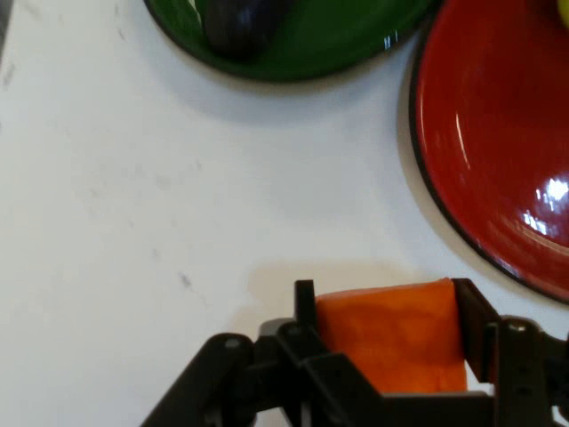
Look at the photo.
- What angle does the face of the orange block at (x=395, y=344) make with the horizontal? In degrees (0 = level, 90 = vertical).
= 21 degrees.
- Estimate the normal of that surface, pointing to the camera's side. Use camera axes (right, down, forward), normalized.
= [0.06, -0.30, -0.95]
